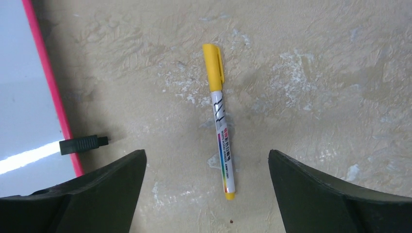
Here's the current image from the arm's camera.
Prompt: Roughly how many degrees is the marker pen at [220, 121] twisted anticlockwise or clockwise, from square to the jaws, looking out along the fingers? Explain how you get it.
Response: Ends: upper [210, 43]; lower [230, 199]
Axis, lower to upper (right, down, forward): x=-0.13, y=-0.99, z=-0.06
Fingers: x=0.01, y=-0.72, z=0.70
Result: Anticlockwise by 10°

